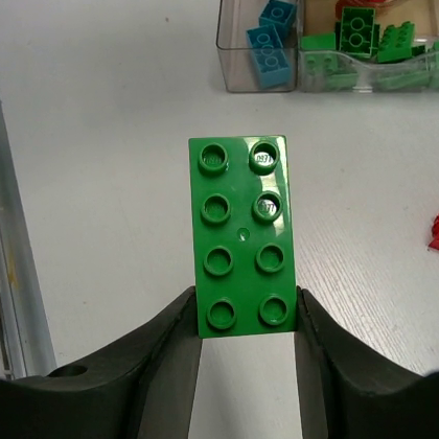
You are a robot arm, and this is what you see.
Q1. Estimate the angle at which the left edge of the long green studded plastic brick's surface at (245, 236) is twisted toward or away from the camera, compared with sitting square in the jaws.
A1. 5 degrees toward

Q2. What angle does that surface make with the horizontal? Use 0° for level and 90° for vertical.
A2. 17 degrees

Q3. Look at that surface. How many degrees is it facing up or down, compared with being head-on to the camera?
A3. 7 degrees up

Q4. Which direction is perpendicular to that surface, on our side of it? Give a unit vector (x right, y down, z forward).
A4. x=-0.03, y=-0.17, z=-0.98

